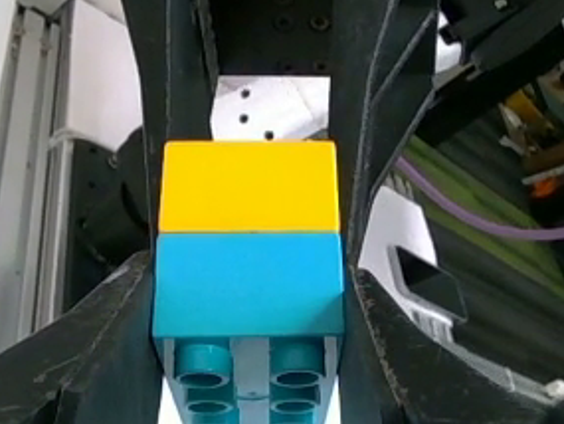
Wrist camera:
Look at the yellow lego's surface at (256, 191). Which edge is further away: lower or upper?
Upper.
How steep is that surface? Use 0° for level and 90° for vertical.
45 degrees.
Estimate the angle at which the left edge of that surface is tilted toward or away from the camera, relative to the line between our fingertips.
2 degrees toward.
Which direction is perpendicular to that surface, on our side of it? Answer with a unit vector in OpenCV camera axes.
x=0.03, y=-0.50, z=-0.86
